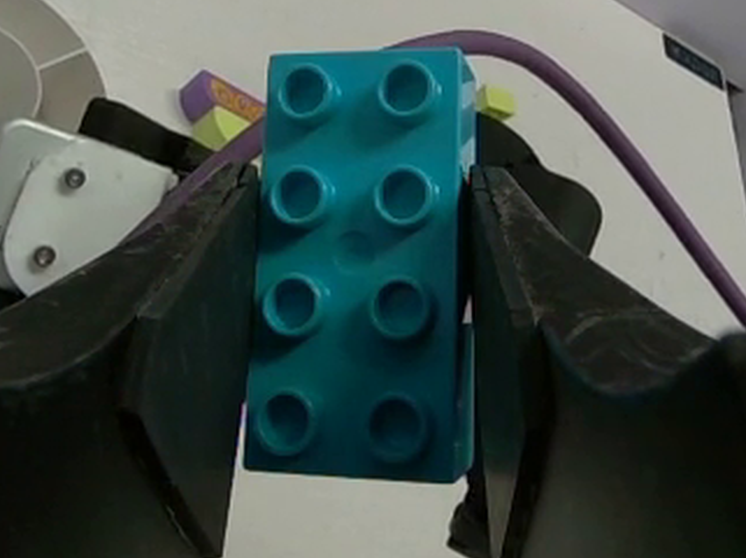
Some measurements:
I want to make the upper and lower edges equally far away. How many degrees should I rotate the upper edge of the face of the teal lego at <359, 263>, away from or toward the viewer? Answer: Turn it 8 degrees toward the viewer
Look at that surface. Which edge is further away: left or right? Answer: Left
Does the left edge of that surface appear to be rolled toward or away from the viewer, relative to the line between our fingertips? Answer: Away
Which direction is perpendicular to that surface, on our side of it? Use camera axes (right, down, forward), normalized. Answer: x=-0.18, y=-0.12, z=-0.98
